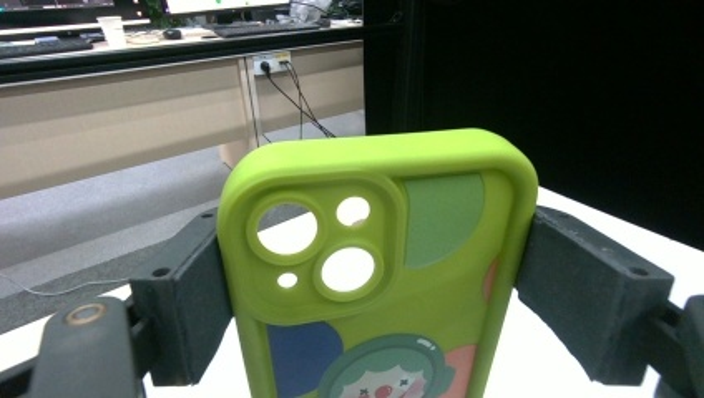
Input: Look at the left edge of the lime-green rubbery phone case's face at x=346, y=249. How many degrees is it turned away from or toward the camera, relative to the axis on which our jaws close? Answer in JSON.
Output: {"direction": "toward", "degrees": 10}
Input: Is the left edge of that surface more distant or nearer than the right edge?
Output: Nearer.
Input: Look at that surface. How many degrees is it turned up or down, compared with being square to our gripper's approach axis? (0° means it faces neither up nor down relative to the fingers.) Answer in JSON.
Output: {"direction": "down", "degrees": 6}
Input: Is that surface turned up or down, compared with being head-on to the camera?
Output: Down.
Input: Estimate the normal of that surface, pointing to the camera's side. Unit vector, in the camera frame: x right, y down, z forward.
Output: [0.18, 0.39, -0.90]
